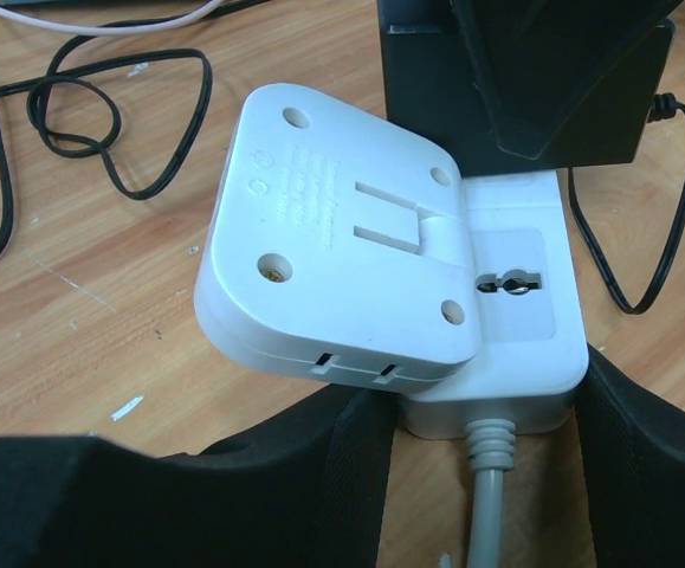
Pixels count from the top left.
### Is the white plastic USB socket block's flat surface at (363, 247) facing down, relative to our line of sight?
No

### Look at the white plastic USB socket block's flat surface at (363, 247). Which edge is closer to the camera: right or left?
The left edge

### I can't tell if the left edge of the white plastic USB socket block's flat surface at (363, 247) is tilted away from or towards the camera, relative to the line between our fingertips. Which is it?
Towards the camera

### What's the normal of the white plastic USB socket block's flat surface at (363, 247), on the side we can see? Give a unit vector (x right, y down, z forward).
x=0.39, y=-0.50, z=-0.77

